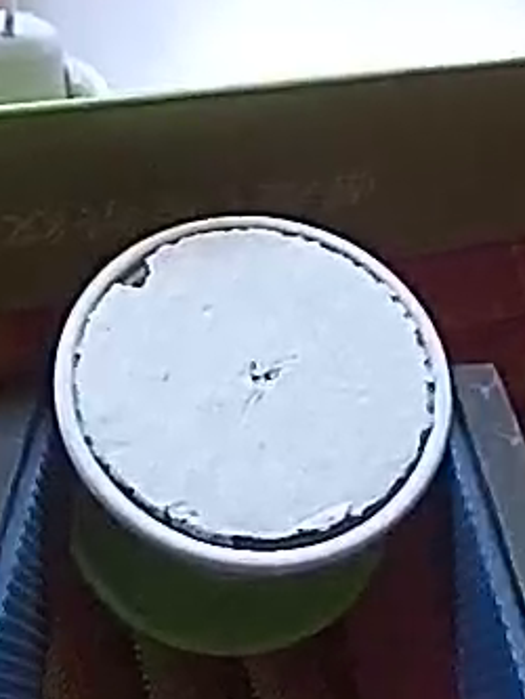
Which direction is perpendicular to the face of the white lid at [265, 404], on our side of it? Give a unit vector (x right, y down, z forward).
x=0.12, y=-0.49, z=-0.86

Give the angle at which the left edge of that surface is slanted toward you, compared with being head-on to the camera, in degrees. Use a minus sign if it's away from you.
8

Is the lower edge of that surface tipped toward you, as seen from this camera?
Yes

